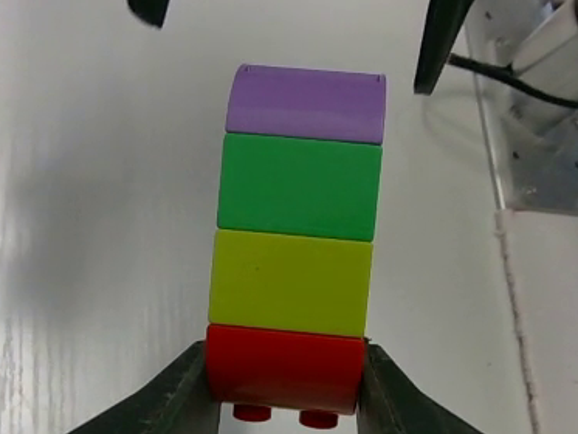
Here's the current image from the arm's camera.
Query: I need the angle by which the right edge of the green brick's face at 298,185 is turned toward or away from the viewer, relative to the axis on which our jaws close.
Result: Toward by 3 degrees
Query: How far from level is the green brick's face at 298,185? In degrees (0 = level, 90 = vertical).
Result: 31 degrees
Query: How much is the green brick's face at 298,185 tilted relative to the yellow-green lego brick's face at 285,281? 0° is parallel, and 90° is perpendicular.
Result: 2 degrees
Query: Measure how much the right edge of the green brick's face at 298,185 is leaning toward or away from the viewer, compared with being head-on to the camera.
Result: Toward by 5 degrees
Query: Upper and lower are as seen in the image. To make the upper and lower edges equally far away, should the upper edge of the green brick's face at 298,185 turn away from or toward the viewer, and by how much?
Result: Turn it toward the viewer by 9 degrees
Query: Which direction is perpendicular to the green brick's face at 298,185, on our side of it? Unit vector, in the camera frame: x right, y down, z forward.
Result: x=-0.10, y=-0.11, z=-0.99
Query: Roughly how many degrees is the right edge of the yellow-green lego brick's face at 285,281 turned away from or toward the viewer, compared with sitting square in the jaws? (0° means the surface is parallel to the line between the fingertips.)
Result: Toward by 3 degrees
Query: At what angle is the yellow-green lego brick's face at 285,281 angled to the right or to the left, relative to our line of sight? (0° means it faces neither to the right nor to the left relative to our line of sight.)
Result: Left by 6 degrees
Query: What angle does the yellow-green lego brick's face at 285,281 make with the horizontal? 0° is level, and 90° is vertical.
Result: 32 degrees
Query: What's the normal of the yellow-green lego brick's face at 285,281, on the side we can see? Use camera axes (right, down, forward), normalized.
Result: x=-0.09, y=-0.07, z=-0.99
